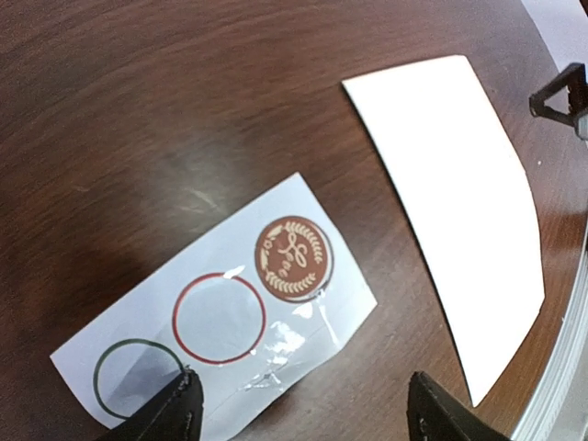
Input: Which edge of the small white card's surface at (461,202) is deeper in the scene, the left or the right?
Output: Right.
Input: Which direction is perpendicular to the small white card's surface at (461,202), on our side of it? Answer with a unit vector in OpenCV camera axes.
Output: [0.43, -0.12, -0.90]
